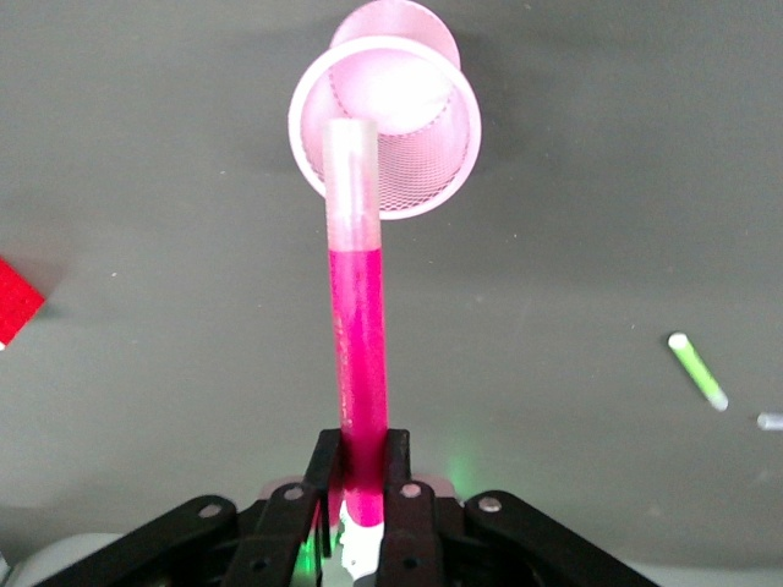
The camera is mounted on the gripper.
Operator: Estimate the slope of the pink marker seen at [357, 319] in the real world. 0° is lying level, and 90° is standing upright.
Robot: 28 degrees
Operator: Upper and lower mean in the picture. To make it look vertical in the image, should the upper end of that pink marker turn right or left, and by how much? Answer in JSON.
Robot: {"turn": "right", "degrees": 3}
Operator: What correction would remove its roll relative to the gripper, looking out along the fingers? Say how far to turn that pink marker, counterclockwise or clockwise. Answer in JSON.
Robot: {"turn": "clockwise", "degrees": 1}
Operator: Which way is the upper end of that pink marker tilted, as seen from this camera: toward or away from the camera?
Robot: toward
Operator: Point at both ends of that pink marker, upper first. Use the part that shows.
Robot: [347, 119] and [368, 526]
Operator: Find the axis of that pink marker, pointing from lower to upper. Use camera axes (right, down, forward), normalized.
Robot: x=-0.03, y=-0.97, z=-0.23
